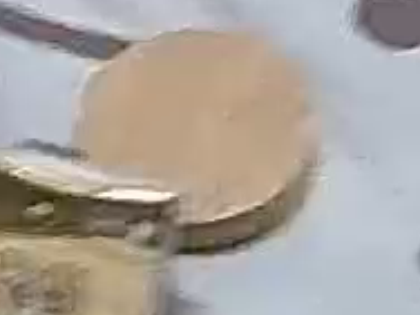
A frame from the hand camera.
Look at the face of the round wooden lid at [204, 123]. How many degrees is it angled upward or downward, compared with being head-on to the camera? 33 degrees up
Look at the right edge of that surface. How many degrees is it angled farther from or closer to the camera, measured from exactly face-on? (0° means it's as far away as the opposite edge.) 3 degrees closer
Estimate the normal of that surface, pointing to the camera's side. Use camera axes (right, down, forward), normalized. x=-0.04, y=-0.52, z=-0.85
